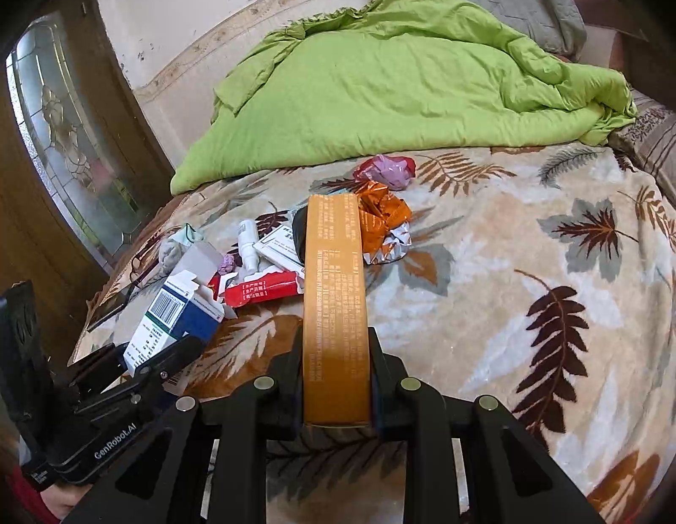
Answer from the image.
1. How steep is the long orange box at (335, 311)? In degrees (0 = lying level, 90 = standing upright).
28°
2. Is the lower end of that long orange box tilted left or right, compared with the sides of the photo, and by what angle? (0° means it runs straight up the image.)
Right by 4°
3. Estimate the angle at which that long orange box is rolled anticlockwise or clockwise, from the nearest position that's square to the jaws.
Anticlockwise by 5°
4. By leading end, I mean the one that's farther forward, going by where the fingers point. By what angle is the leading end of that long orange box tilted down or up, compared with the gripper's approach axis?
Up by 57°
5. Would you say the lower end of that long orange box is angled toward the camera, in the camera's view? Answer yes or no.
Yes
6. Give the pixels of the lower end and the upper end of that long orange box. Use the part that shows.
(344, 427) and (327, 194)
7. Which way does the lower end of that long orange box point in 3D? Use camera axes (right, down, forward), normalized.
[0.07, 0.94, -0.33]
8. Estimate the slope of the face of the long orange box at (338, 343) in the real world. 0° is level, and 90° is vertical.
35°
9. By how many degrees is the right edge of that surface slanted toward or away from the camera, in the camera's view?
Away by 4°
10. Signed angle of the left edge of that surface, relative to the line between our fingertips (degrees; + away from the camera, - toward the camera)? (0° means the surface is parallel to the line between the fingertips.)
-3
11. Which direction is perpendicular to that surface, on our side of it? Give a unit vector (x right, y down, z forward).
[0.07, -0.32, -0.94]
